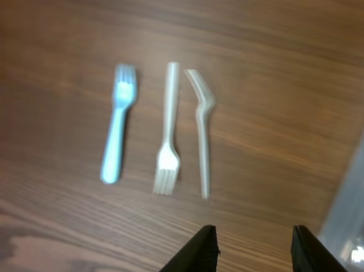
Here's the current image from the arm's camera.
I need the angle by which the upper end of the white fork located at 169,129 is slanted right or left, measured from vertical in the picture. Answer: right by 3°
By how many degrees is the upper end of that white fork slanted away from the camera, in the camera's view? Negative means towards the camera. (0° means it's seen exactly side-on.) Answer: -7
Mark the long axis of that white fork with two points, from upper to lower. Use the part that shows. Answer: 173,62 and 166,194
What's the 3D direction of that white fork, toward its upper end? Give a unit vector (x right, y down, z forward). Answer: (0.06, -0.99, -0.14)
